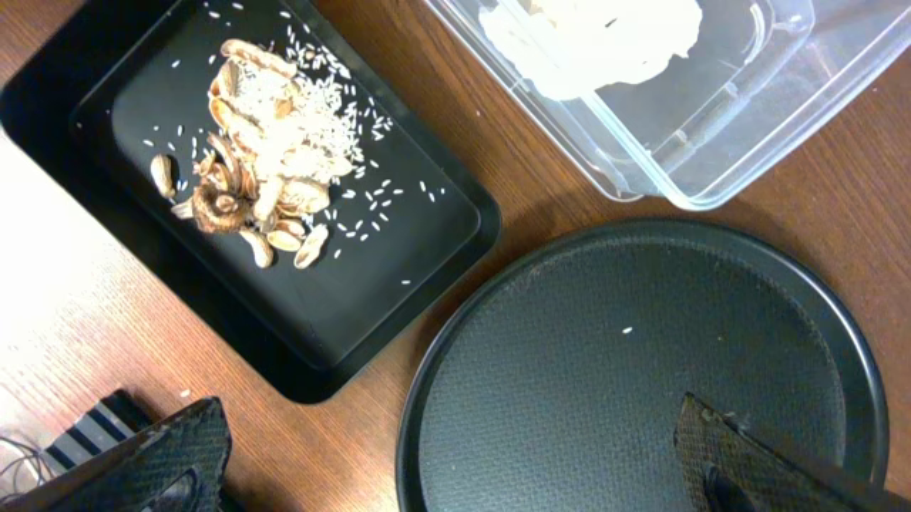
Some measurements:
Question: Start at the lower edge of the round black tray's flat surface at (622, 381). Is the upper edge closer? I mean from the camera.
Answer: yes

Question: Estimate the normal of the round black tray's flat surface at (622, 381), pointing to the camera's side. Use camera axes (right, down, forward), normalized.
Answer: [0.03, 0.12, -0.99]

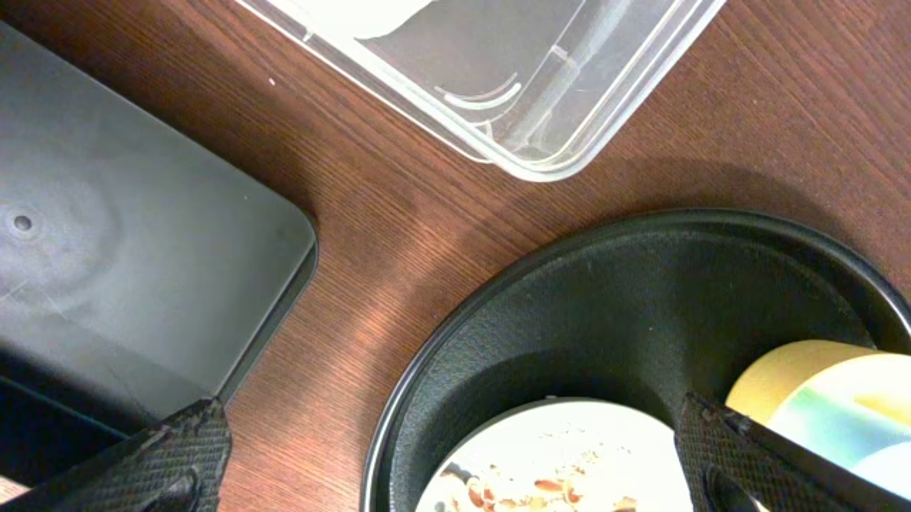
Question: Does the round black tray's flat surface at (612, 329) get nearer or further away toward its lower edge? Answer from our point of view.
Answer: further away

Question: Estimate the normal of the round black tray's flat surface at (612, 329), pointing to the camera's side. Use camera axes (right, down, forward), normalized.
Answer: [0.09, 0.22, -0.97]

